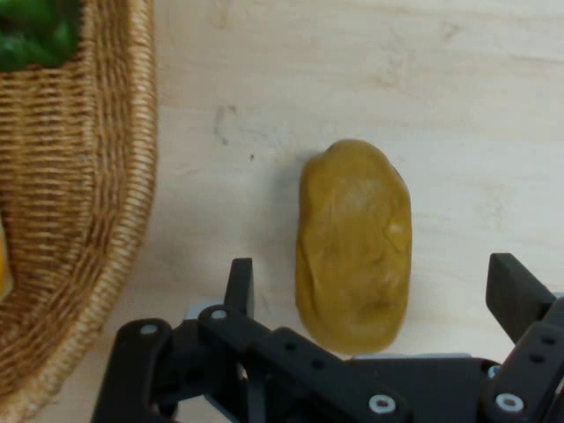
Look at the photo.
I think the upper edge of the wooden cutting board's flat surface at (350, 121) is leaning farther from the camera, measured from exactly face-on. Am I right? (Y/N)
Y
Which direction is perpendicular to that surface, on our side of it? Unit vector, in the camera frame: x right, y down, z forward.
[-0.03, -0.20, -0.98]
